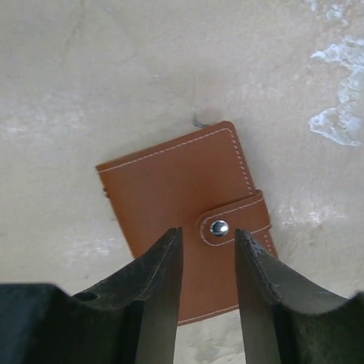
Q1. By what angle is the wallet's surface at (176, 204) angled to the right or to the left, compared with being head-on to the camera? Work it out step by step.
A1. Normal (right, down, forward): (-0.08, 0.22, -0.97)
Result: to the left by 5°

